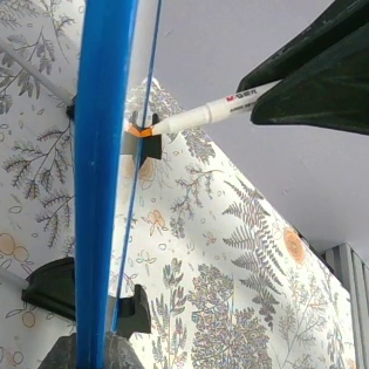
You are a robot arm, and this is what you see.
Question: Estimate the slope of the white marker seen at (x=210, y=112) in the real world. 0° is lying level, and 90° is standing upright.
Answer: 52°

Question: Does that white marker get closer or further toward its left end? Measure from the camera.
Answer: Closer

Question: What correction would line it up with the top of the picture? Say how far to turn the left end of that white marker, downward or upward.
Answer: Turn it up by 19°

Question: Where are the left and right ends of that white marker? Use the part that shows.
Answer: (x=148, y=133) and (x=276, y=90)

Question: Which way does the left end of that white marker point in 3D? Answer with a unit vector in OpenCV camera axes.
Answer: [-0.95, 0.30, -0.12]

